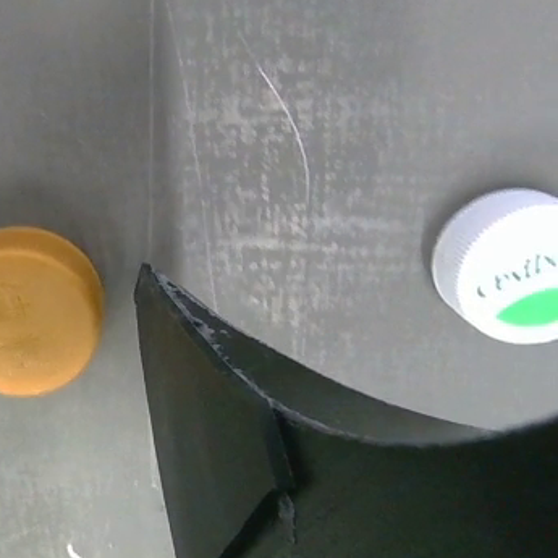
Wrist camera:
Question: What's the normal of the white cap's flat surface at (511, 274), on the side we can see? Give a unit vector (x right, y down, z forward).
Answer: x=0.15, y=0.30, z=-0.94

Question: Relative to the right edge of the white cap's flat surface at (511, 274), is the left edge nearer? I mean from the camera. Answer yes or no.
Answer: yes

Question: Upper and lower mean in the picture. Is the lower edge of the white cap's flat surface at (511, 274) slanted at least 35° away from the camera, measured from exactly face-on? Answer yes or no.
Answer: no

